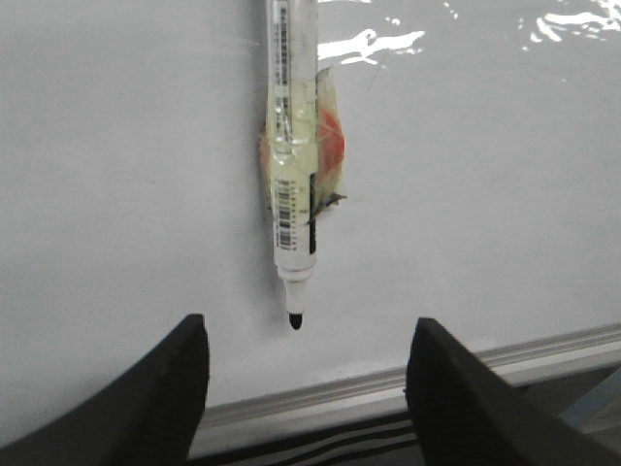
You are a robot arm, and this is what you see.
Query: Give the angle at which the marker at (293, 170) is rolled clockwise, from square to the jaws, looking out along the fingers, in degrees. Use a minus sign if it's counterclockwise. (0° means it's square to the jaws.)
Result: -2
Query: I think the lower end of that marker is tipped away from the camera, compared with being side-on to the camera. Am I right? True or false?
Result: true
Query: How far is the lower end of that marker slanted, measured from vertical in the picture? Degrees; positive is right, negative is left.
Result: 0
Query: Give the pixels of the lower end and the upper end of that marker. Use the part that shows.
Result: (293, 329) and (292, 0)
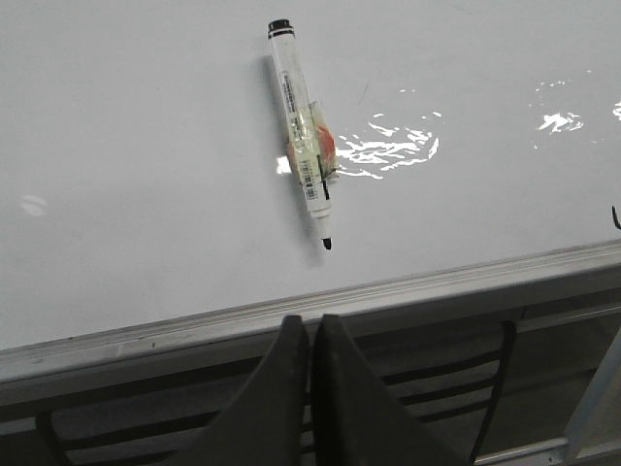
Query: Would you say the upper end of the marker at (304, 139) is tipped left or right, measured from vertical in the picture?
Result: left
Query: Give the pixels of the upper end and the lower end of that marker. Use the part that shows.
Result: (278, 20) and (327, 249)
